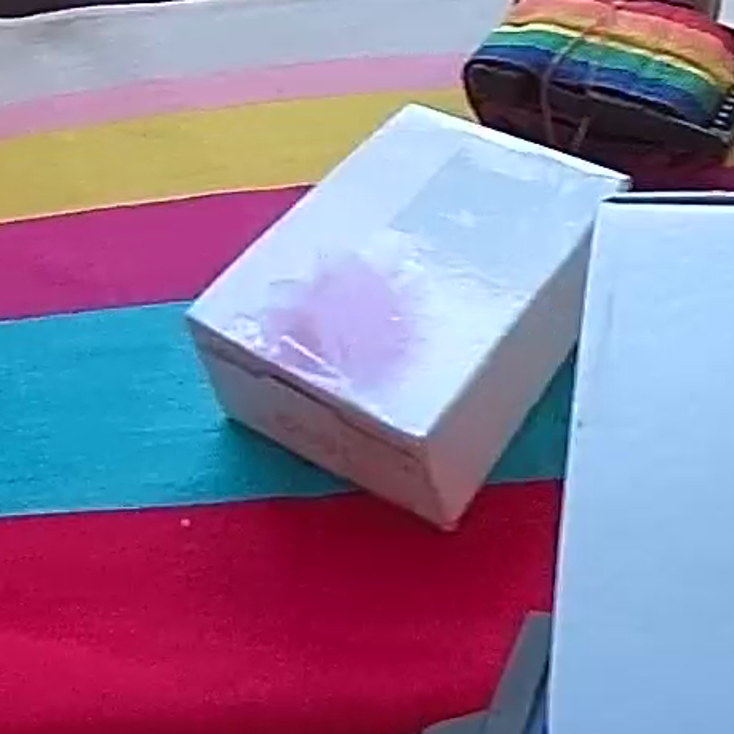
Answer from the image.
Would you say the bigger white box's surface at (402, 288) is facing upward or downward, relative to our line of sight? Upward.
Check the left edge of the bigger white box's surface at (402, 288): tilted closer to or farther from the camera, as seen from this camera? Farther from the camera.
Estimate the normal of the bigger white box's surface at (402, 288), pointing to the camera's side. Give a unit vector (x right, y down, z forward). x=-0.14, y=-0.62, z=-0.77
